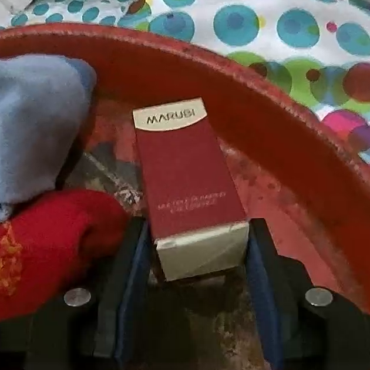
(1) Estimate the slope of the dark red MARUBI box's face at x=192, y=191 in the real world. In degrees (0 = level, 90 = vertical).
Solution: 20 degrees.
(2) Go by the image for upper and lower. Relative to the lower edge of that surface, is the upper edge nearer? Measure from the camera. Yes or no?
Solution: No.
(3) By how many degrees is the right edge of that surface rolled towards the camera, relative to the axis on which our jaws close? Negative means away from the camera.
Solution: 2
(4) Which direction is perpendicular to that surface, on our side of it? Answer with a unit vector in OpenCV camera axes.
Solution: (-0.06, -0.68, -0.73)
